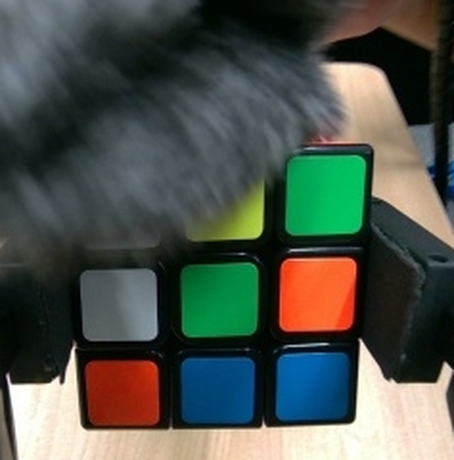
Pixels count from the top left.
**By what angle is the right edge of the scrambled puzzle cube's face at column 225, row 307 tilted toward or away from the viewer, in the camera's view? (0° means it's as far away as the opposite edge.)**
Away by 7°.

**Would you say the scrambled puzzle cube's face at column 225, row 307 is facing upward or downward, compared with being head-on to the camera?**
Down.

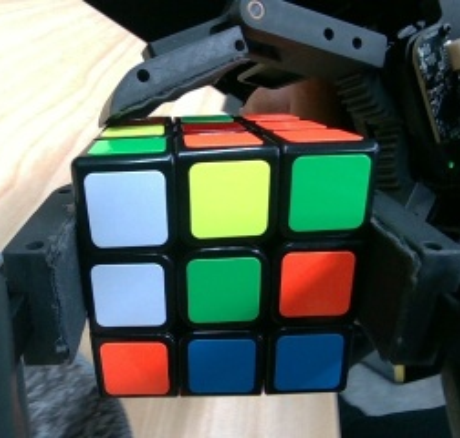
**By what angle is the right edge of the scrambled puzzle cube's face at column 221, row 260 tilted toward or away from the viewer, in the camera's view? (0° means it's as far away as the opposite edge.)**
Away by 6°.

